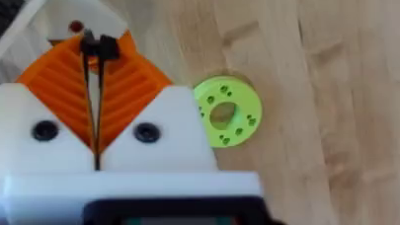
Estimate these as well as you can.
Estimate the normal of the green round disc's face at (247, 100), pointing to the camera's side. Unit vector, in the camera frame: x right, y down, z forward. x=0.33, y=0.43, z=-0.84
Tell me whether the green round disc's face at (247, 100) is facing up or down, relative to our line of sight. Down
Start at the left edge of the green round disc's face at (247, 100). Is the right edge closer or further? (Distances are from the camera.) Further
